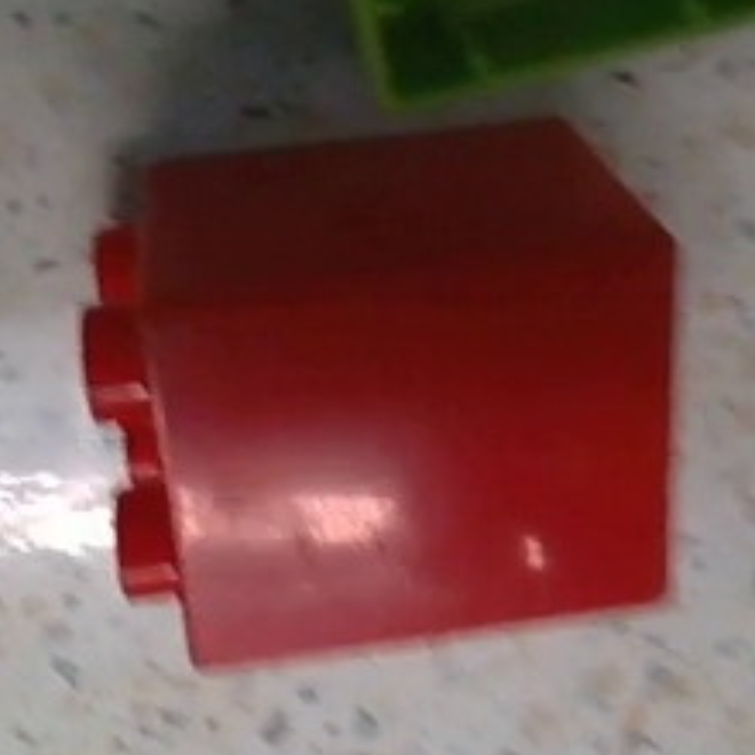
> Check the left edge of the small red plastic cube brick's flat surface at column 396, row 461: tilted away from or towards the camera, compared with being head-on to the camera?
Towards the camera.
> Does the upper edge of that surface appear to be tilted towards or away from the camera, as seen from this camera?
Towards the camera.
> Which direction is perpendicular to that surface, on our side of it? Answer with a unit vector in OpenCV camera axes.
(0.13, 0.43, -0.89)
